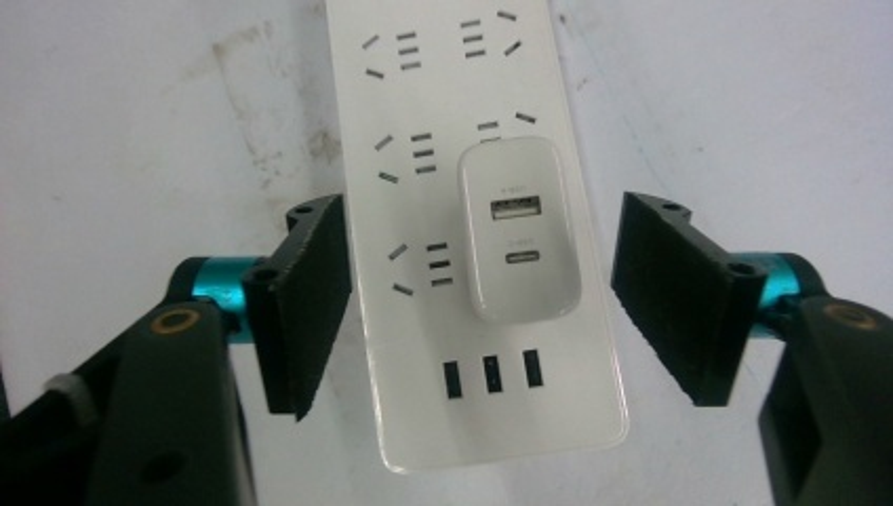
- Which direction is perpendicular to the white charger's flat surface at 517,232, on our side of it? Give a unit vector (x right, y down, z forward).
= [-0.08, -0.13, -0.99]
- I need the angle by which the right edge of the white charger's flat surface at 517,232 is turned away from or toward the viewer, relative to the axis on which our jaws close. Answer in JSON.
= {"direction": "toward", "degrees": 5}
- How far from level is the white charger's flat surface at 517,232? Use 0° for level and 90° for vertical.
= 1°
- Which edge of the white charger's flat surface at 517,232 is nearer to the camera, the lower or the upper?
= lower
